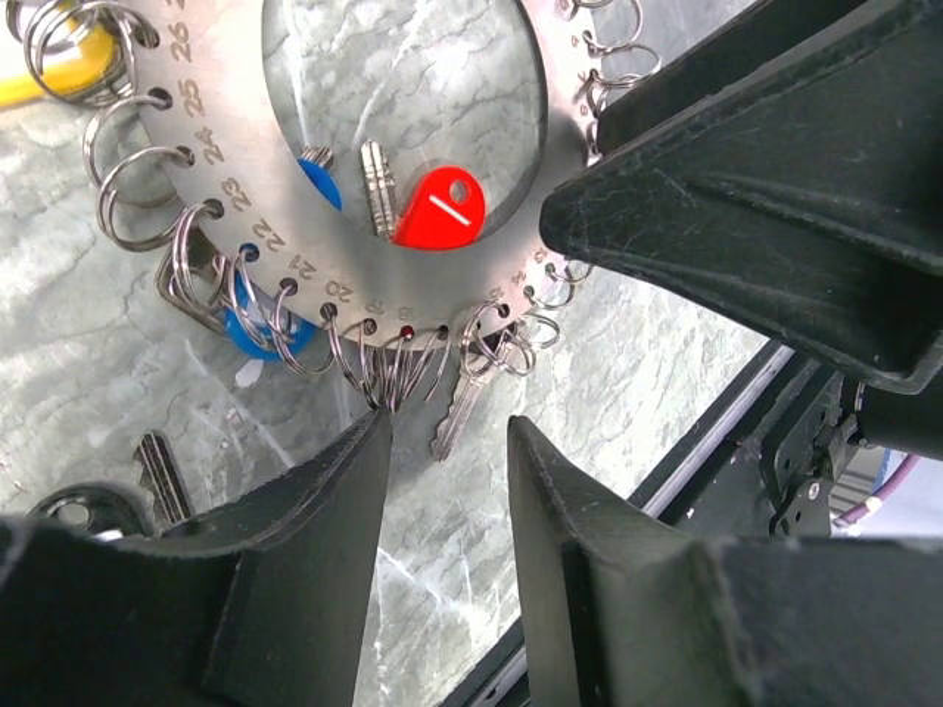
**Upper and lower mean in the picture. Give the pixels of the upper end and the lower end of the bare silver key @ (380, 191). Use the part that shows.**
(370, 140) and (390, 241)

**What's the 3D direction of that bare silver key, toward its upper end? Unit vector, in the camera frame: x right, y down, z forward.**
[-0.16, -0.96, -0.24]

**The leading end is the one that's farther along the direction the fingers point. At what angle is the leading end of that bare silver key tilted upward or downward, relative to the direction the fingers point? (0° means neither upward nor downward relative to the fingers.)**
54° up

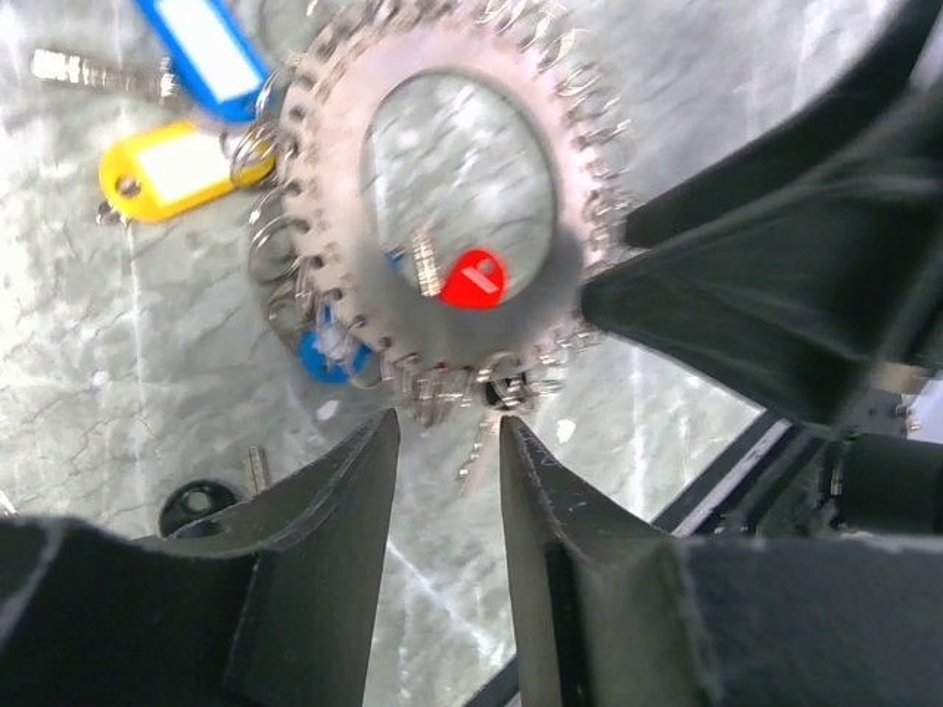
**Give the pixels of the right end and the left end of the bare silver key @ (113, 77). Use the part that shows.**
(185, 91) and (30, 61)

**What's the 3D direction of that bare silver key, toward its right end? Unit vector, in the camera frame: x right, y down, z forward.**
[0.84, -0.04, 0.55]

